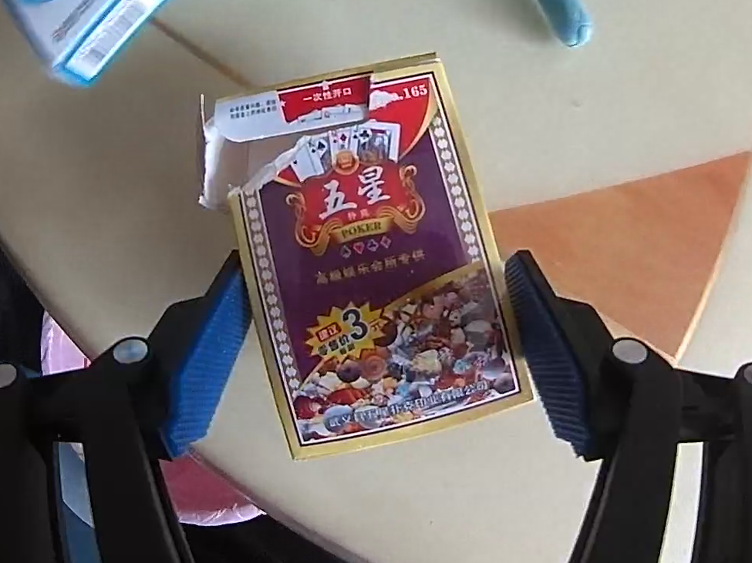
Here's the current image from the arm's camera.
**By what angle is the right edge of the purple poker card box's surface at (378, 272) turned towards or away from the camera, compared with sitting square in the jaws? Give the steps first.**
Normal (right, down, forward): (0.00, -0.01, -1.00)
Line between the fingertips: (1.00, 0.00, 0.00)
Result: 0°

